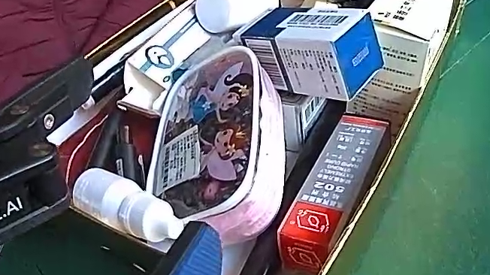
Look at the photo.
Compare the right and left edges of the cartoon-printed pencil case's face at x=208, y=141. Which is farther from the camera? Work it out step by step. Normal (right, down, forward): [-0.58, -0.46, -0.67]
Result: left
